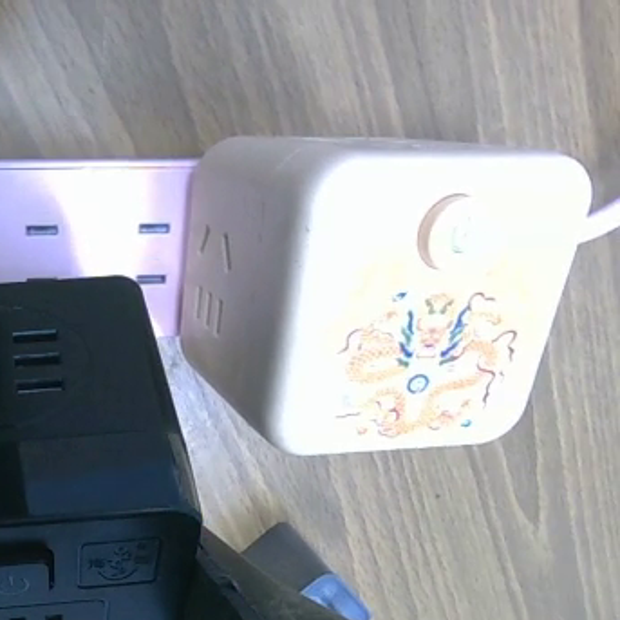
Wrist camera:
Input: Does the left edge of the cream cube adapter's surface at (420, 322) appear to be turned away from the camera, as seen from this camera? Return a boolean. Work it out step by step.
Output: Normal (right, down, forward): [0.46, 0.24, -0.86]
Result: false
